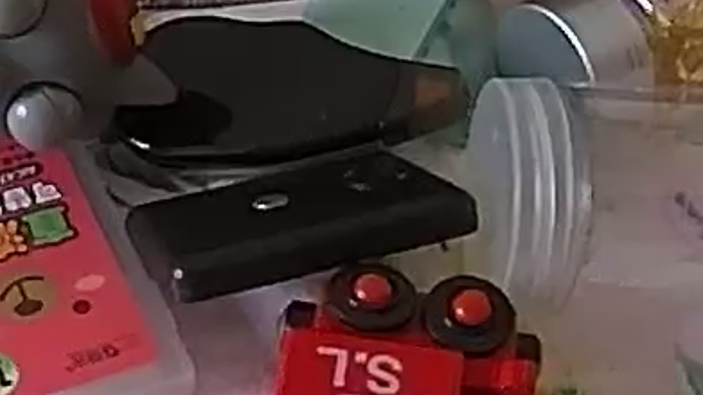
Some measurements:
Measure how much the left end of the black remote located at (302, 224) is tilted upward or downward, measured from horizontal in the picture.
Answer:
14° downward
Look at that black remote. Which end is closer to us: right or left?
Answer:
the left end
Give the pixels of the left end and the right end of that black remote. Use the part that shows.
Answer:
(133, 264) and (470, 182)
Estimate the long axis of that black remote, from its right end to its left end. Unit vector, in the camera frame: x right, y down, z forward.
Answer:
[-0.94, 0.23, -0.27]
